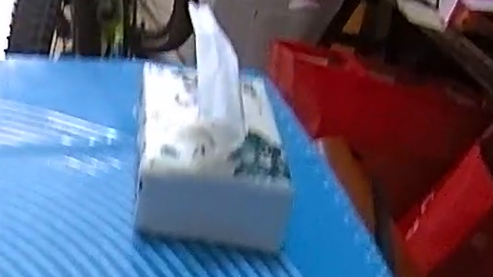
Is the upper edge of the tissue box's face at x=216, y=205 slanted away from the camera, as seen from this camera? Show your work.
Normal (right, down, forward): (0.11, 0.47, -0.88)
Result: no
